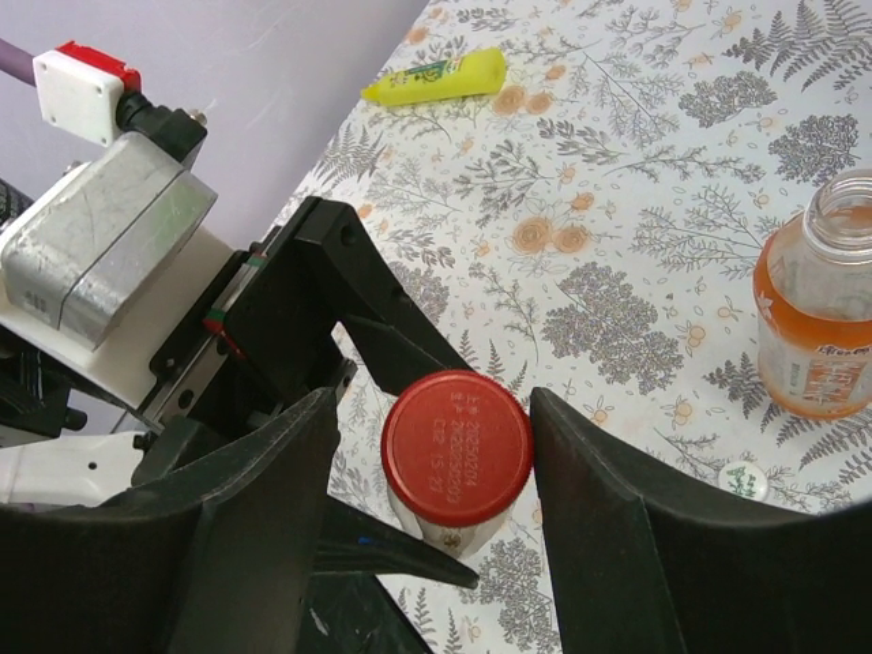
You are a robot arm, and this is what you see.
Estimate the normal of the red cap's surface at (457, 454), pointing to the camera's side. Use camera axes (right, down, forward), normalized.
[-0.05, -0.34, -0.94]

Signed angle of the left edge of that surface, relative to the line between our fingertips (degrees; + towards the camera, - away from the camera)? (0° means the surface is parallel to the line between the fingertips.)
-2

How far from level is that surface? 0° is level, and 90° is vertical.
29°

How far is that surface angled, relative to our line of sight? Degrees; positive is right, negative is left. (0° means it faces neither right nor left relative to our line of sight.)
0

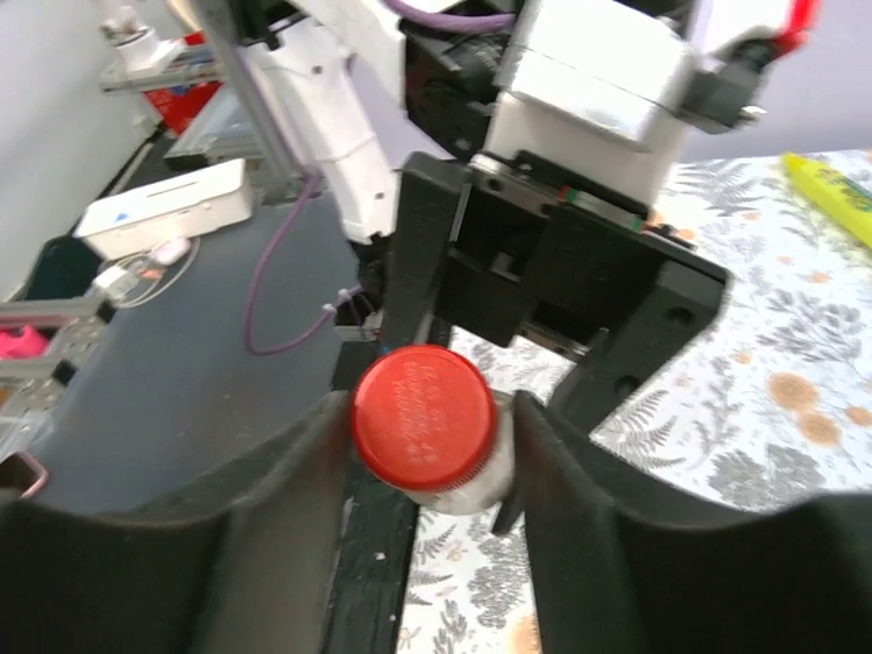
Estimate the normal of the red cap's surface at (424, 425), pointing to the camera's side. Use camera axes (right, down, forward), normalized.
[-0.18, -0.40, -0.90]

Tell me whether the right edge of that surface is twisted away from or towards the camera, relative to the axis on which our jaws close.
towards

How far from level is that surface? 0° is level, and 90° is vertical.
17°

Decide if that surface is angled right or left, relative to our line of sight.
left

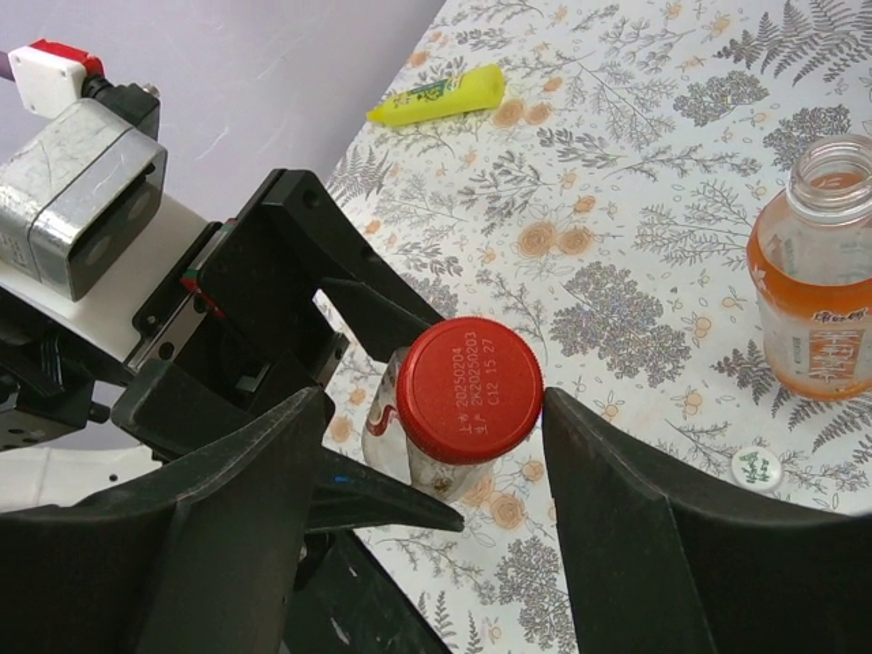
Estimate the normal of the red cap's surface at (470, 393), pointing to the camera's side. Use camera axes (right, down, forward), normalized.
[0.07, -0.35, -0.94]

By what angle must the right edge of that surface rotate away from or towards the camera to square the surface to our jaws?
turn it 4° towards the camera

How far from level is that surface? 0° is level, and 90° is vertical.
38°

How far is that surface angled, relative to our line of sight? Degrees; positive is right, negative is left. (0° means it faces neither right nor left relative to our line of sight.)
8

